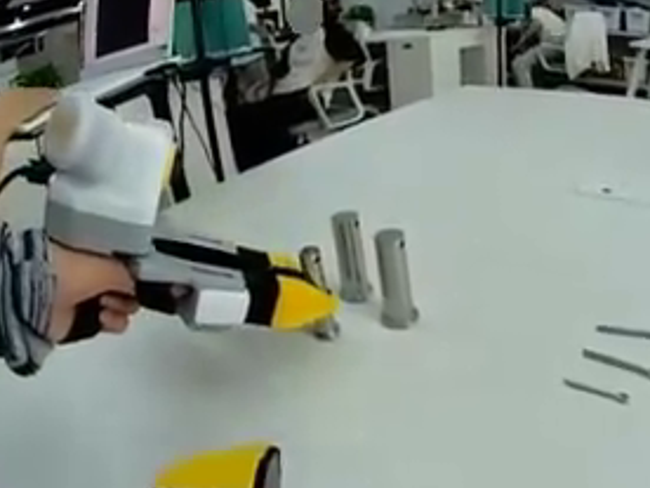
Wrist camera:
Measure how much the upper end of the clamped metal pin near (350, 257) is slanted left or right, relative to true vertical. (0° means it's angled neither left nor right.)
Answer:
Right by 2°.
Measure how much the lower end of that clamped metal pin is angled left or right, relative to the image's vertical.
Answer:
Right by 7°.
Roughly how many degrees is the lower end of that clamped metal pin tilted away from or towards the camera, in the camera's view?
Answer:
Away by 27°.
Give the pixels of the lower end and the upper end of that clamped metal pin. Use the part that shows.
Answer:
(356, 303) and (345, 211)
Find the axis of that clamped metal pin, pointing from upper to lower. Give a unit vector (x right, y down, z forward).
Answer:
x=0.13, y=0.90, z=0.42
